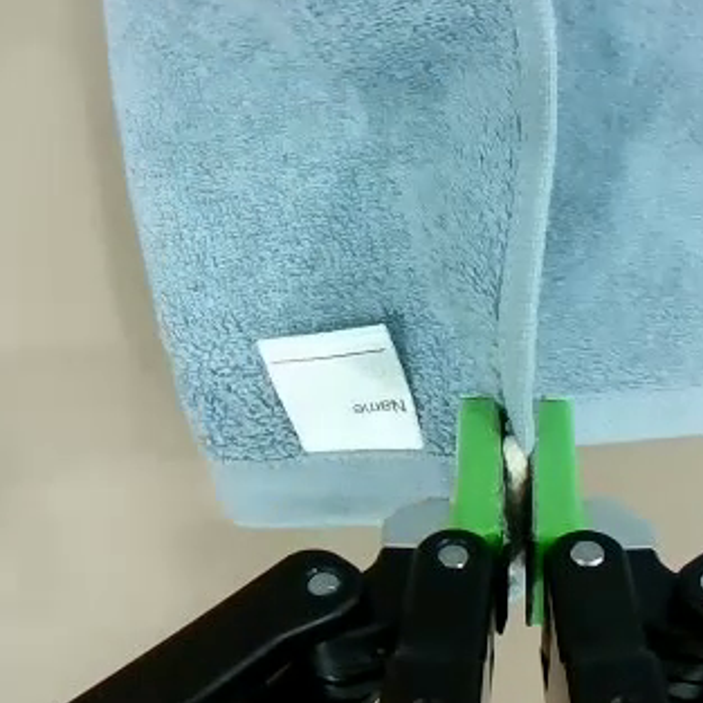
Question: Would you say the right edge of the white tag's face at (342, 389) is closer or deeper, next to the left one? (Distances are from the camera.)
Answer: closer

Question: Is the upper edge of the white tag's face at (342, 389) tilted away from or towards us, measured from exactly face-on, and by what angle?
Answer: towards by 19 degrees

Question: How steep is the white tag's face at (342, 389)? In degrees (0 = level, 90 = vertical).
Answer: 15 degrees

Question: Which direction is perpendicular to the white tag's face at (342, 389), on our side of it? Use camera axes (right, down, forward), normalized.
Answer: [-0.18, 0.28, -0.94]

